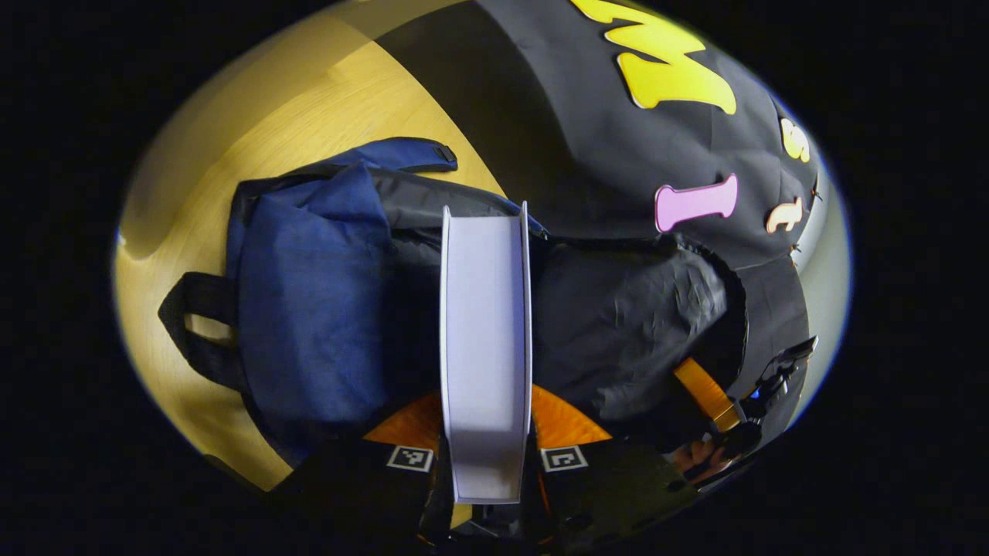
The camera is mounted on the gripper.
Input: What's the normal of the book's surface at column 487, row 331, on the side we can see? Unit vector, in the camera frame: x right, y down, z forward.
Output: x=0.02, y=-0.21, z=-0.98
